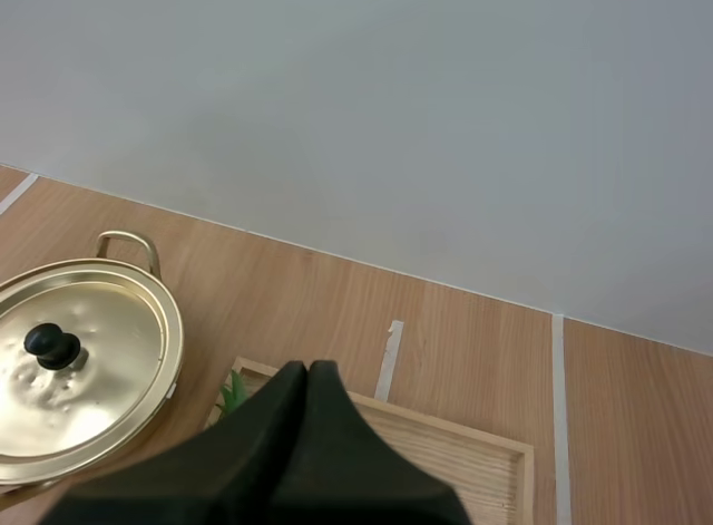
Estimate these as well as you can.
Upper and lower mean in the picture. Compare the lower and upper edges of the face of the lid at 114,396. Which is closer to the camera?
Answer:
Lower
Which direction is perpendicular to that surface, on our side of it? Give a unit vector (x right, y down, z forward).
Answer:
x=0.10, y=-0.62, z=-0.78
